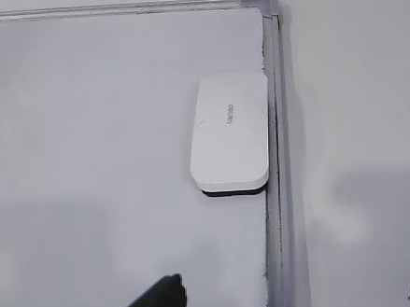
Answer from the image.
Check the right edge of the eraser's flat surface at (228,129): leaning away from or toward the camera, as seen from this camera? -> toward the camera
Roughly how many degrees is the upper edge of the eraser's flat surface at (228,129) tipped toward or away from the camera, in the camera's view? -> away from the camera by 48 deg
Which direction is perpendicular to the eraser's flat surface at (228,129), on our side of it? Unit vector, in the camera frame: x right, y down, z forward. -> x=-0.18, y=-0.70, z=-0.69
